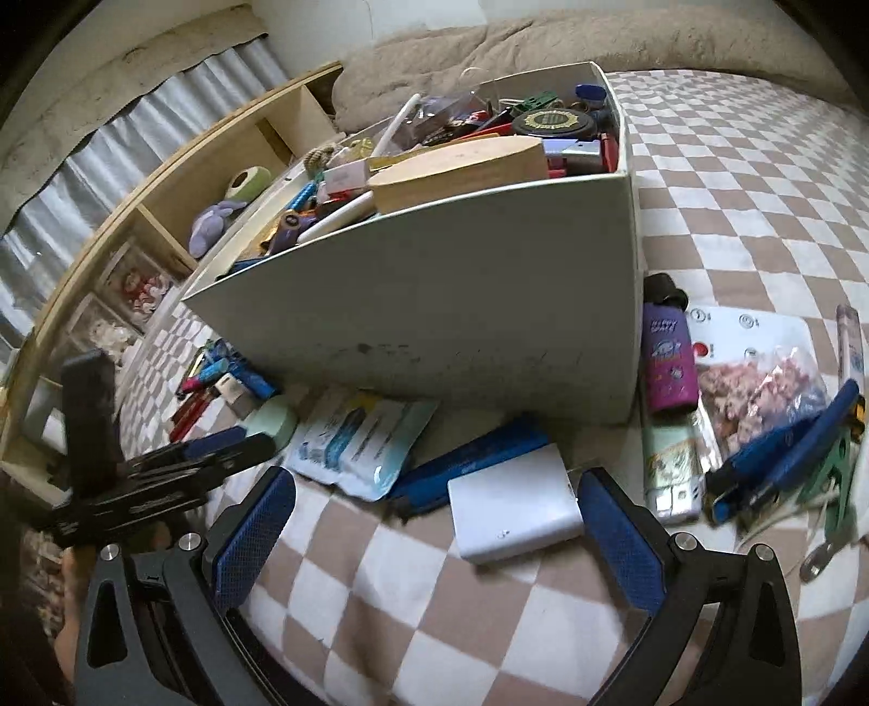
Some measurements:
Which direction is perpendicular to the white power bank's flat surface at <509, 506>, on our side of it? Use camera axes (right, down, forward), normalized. (-0.43, -0.67, -0.61)
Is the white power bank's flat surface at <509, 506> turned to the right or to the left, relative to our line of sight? Left
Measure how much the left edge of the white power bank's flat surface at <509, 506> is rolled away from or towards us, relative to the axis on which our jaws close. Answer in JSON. {"direction": "away", "degrees": 25}
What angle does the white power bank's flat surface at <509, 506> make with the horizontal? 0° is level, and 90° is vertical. 5°
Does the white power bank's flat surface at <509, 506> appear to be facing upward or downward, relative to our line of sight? Up
